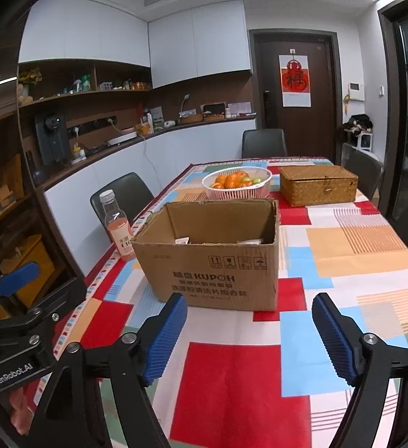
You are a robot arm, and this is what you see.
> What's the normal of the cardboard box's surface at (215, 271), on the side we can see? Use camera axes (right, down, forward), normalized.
[-0.30, 0.53, -0.79]
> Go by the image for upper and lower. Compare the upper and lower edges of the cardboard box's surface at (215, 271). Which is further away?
Lower.
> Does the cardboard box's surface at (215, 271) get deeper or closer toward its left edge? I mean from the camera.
Deeper.
